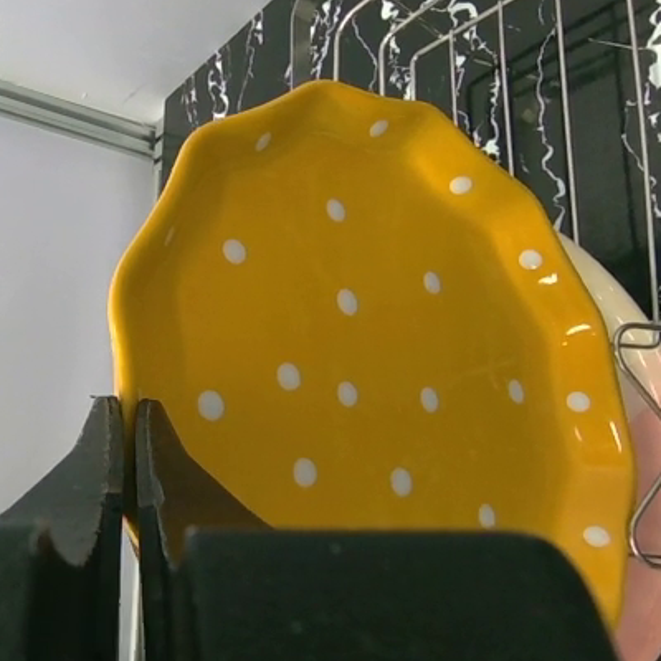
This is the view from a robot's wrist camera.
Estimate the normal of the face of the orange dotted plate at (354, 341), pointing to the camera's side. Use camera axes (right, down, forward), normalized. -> x=0.69, y=-0.19, z=-0.70
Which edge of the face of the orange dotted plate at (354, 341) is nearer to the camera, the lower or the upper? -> lower
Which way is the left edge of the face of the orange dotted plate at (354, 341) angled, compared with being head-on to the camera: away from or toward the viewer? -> toward
